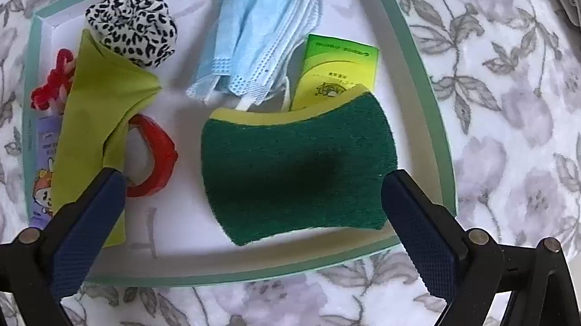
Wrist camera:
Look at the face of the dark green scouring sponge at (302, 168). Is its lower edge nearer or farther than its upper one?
Farther.
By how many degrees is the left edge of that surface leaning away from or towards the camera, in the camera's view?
3 degrees away from the camera.
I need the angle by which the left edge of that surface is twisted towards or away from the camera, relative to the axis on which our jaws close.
13 degrees away from the camera.
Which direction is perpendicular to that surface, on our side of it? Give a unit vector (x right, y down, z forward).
(-0.09, 0.26, -0.96)
